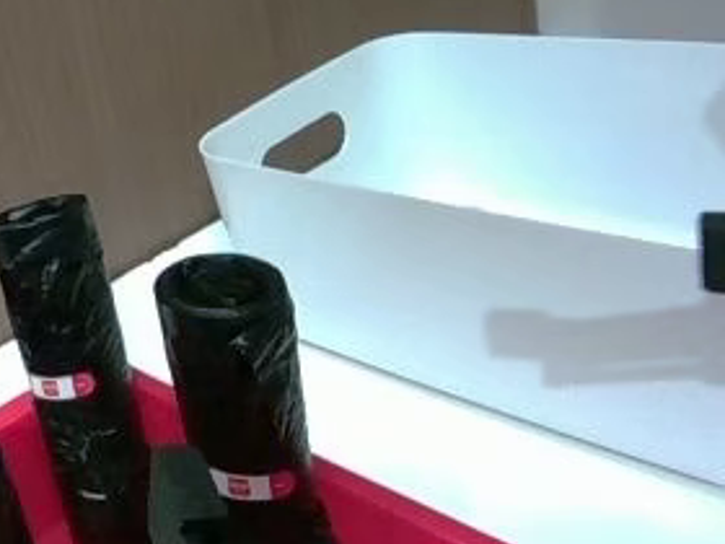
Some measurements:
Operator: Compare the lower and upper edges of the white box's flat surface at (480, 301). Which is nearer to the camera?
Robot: Upper.
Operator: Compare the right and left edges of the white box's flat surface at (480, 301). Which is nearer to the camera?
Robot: Right.
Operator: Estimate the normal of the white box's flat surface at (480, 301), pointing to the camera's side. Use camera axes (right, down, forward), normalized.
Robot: [-0.59, 0.53, -0.60]
